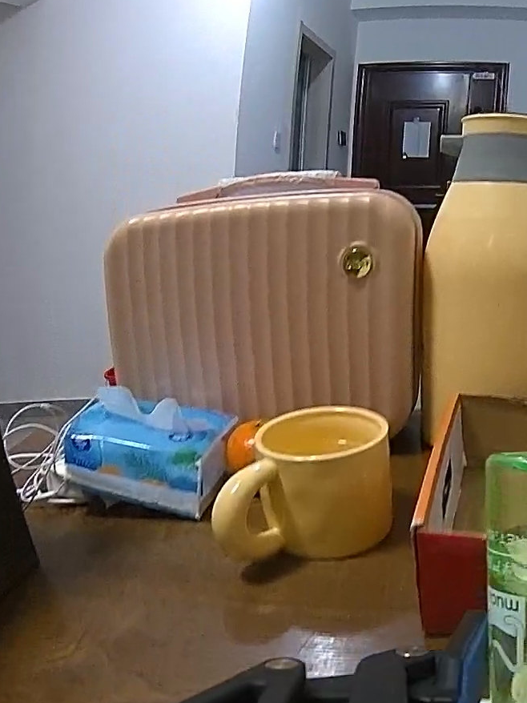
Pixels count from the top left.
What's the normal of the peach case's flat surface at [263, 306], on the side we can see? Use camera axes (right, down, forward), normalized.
[-0.29, 0.24, -0.93]
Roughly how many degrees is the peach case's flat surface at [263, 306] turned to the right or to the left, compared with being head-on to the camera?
Left by 18 degrees
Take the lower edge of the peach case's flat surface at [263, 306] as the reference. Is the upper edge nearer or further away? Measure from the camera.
Nearer
